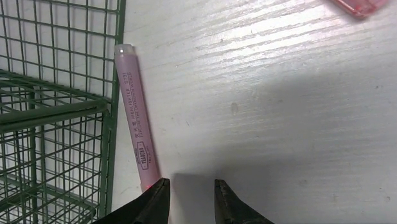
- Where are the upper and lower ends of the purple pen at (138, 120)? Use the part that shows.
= (123, 44) and (151, 189)
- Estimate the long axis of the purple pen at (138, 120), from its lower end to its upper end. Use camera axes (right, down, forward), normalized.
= (-0.13, -0.99, -0.09)
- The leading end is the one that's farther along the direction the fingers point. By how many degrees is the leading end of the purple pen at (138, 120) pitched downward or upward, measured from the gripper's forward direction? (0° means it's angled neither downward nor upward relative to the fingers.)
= up by 55 degrees
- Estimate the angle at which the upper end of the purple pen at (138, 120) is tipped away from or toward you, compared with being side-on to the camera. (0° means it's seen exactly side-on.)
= toward by 5 degrees
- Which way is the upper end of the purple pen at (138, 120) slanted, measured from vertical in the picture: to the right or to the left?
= left
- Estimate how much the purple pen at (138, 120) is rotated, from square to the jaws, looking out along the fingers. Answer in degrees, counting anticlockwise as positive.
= 9
